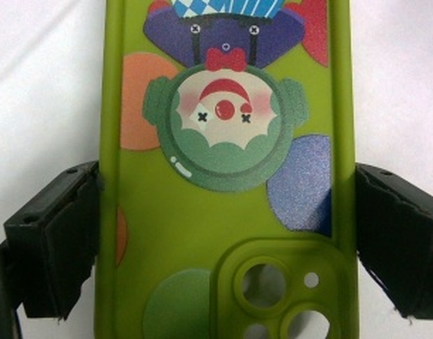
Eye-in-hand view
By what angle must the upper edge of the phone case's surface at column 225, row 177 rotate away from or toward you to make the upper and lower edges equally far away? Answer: Turn it toward me by 4°
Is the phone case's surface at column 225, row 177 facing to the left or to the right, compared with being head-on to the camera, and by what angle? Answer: Right by 6°
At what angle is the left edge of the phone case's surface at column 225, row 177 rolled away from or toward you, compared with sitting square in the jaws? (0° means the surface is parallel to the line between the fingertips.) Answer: 0°
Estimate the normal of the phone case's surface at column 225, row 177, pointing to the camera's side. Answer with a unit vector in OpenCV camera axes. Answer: [0.07, -0.10, -0.99]
